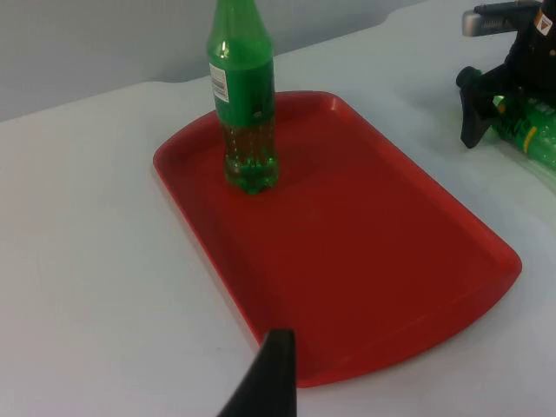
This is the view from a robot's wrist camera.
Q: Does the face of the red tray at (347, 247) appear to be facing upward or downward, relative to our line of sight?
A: up
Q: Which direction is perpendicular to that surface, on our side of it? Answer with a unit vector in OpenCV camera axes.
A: x=-0.02, y=-0.71, z=-0.70
